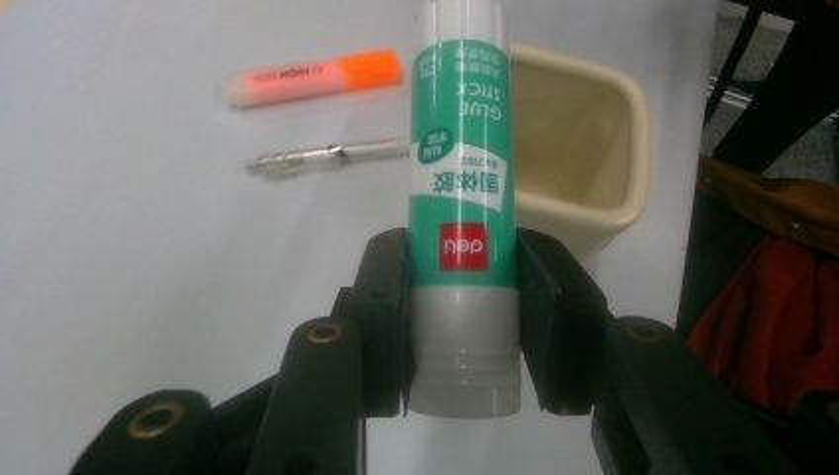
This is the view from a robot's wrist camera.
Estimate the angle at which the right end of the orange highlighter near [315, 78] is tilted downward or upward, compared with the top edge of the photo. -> upward by 9 degrees
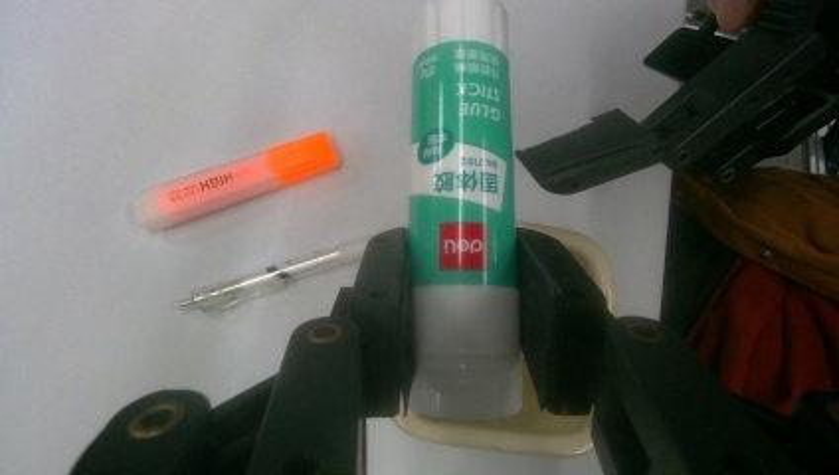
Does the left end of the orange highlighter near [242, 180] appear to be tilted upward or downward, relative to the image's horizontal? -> downward
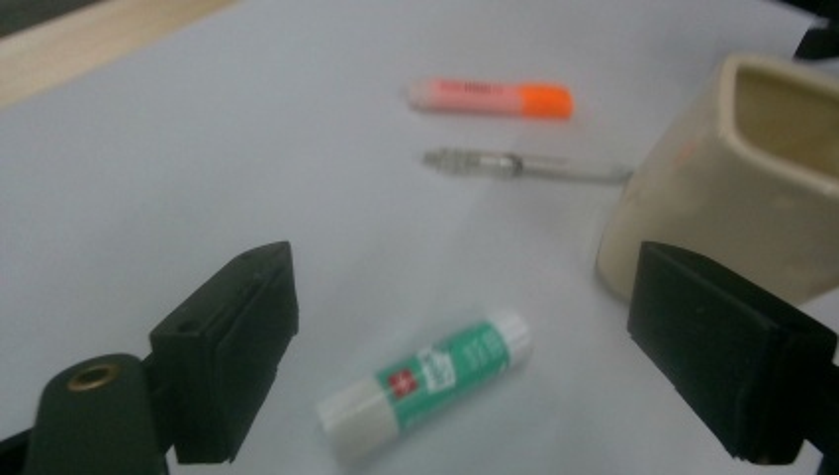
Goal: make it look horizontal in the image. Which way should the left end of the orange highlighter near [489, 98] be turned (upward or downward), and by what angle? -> turn it downward by 4 degrees
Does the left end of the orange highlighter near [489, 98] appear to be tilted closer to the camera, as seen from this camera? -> yes
